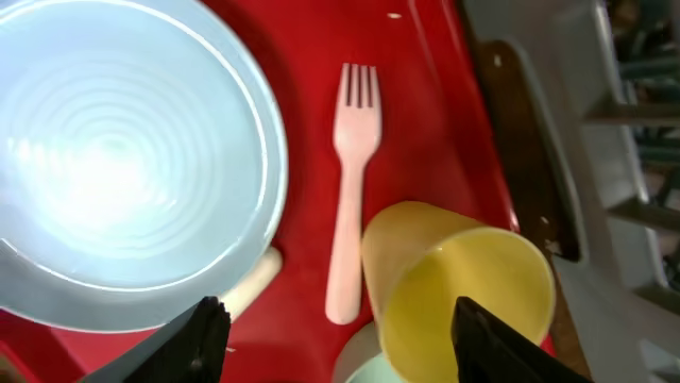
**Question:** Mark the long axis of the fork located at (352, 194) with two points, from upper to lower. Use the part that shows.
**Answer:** (364, 65) and (340, 324)

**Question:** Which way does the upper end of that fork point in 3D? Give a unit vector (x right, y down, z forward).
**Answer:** (0.08, -0.96, -0.27)

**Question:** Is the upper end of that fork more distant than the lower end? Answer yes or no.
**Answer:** no

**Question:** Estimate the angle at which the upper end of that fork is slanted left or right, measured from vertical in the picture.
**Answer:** 5° right

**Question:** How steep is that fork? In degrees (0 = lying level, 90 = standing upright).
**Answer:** 2°

